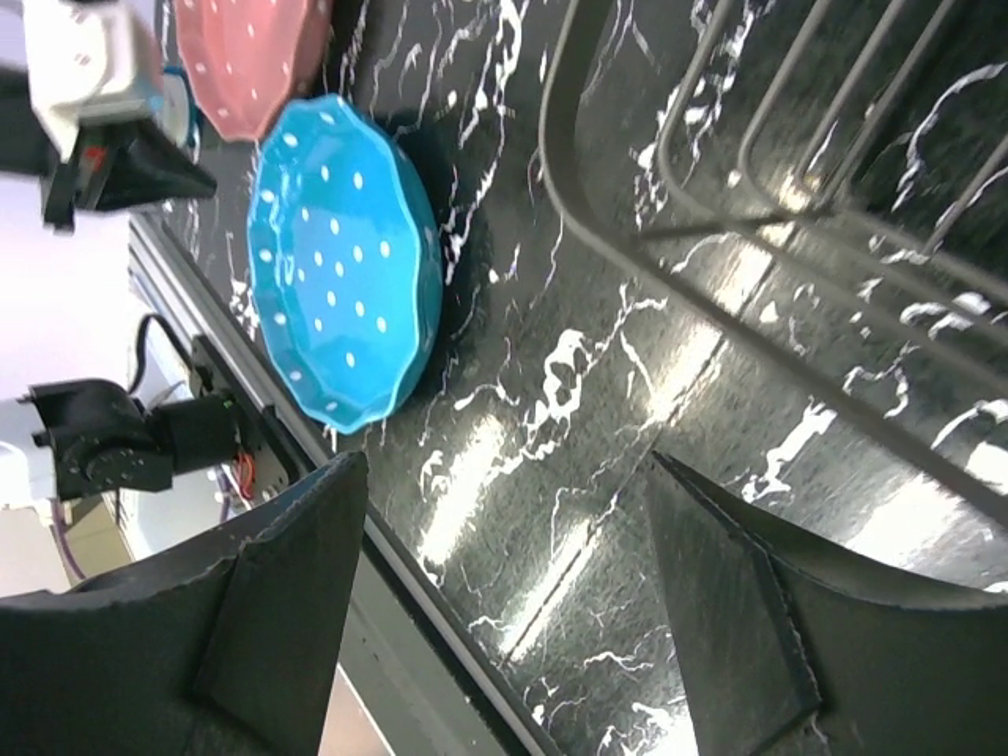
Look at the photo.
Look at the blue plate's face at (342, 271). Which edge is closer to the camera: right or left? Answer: right
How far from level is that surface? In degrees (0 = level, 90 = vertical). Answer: 1 deg
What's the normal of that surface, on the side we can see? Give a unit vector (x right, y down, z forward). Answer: x=-0.69, y=0.17, z=-0.70
